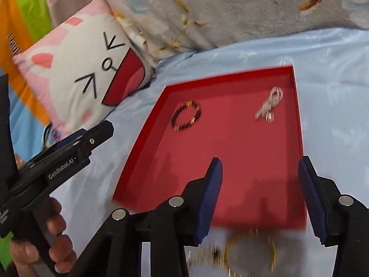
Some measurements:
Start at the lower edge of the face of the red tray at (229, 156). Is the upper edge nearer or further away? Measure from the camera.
further away
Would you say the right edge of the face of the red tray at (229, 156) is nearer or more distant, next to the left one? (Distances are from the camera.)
nearer
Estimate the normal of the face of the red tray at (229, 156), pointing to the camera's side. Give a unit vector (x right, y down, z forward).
[-0.46, -0.60, -0.66]
